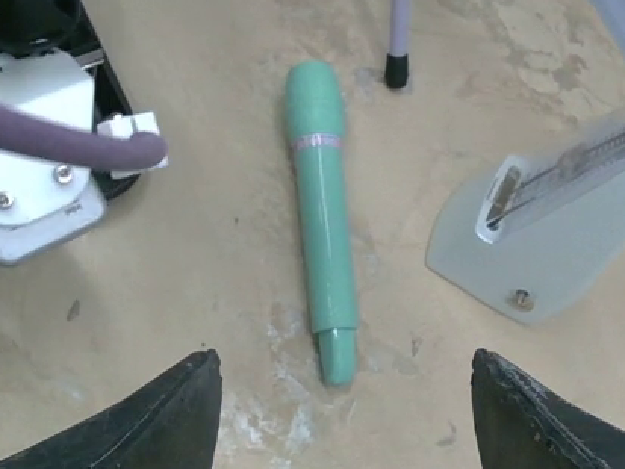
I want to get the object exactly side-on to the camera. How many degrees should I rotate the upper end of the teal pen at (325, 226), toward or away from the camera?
Turn it 17° toward the camera.
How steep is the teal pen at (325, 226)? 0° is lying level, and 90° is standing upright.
5°.
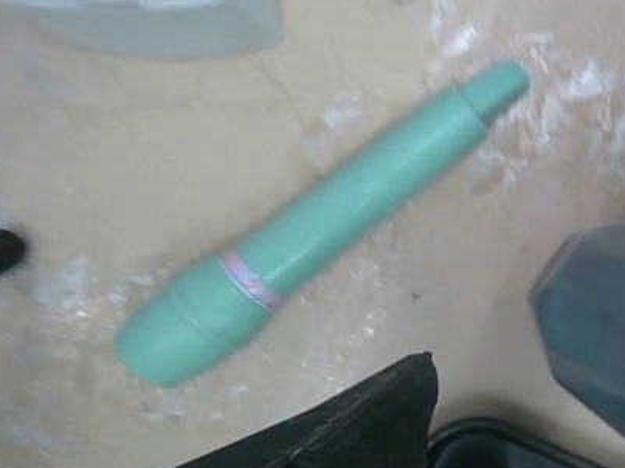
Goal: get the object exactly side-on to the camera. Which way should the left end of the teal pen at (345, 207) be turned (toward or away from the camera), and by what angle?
Turn it 5° toward the camera.
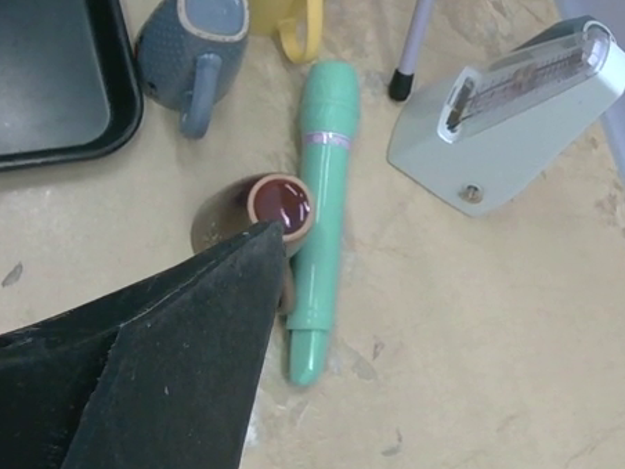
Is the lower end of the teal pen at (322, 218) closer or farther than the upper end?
Closer.
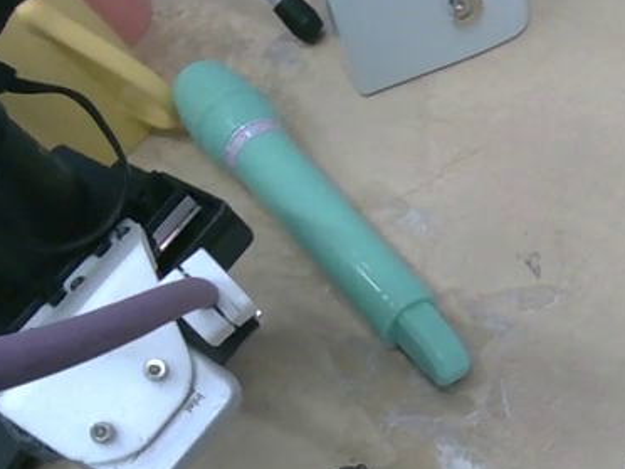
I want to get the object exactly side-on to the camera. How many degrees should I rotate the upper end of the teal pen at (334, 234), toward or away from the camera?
Turn it 37° toward the camera.
